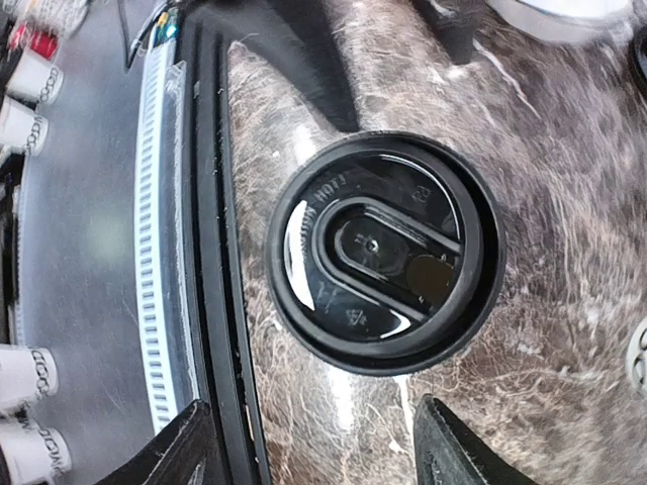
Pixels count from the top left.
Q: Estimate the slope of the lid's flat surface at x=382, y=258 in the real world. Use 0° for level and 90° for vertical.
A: 7°
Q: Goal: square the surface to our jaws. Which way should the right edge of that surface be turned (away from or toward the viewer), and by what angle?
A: Turn it away from the viewer by 14°
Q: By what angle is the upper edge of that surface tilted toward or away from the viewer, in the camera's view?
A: Away by 7°
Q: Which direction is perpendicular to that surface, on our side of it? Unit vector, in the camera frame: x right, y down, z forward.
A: [-0.23, -0.17, -0.96]
